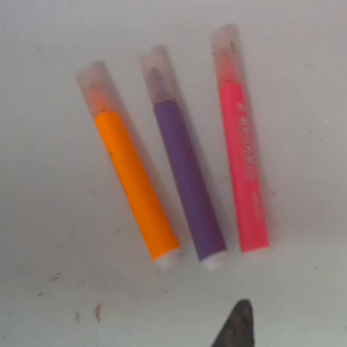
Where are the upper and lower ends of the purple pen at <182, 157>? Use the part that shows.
<149, 48> and <215, 267>

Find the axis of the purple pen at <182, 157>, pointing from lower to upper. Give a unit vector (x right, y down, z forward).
[-0.28, -0.89, 0.35]

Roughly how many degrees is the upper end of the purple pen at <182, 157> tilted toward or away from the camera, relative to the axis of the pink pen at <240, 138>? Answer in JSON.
{"direction": "away", "degrees": 4}

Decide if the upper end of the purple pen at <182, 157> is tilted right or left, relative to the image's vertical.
Left.

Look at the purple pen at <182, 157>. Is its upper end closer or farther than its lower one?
Farther.

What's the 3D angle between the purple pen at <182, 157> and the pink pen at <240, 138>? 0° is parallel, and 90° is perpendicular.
12°.

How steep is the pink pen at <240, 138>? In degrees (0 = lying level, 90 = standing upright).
2°.

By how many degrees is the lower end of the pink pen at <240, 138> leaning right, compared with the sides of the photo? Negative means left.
8

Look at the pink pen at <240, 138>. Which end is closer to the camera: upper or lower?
Lower.

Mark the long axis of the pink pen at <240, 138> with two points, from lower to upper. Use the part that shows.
<257, 254> and <223, 25>

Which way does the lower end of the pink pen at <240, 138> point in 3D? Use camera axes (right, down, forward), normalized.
[0.10, 0.95, -0.28]

